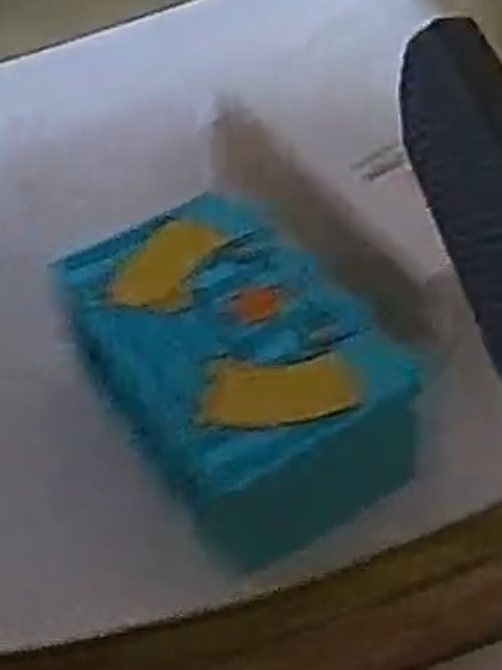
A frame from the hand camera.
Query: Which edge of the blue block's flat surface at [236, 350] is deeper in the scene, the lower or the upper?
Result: The upper edge
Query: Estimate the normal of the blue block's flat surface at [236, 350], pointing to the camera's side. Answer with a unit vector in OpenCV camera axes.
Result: (-0.08, -0.64, -0.77)
